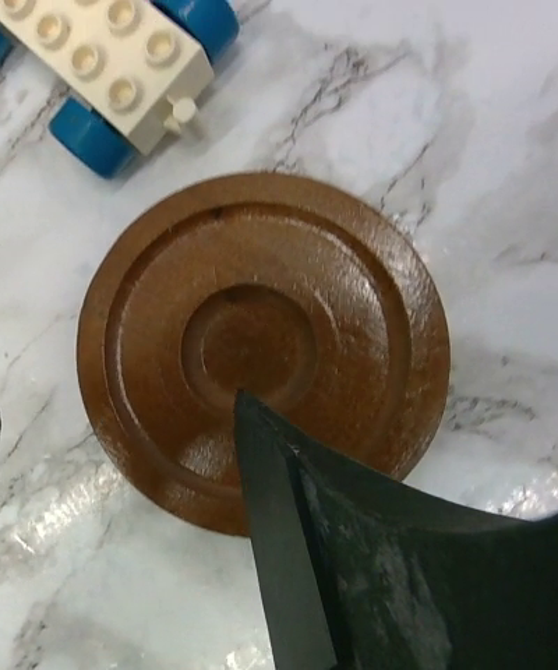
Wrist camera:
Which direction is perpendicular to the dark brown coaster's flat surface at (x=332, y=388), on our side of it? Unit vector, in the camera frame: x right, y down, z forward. (-0.07, 0.03, -1.00)
